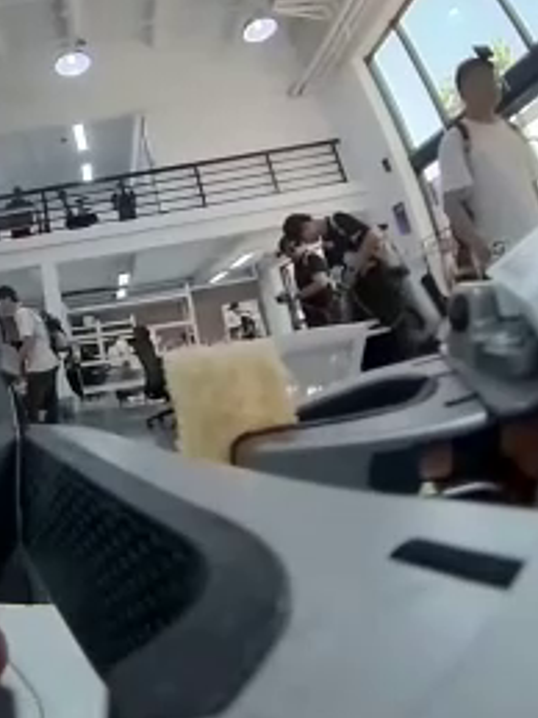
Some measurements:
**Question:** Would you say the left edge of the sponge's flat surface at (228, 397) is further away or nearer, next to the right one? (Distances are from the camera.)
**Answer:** Nearer

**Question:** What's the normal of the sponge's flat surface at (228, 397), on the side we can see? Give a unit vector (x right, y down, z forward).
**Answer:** x=0.50, y=-0.12, z=-0.86

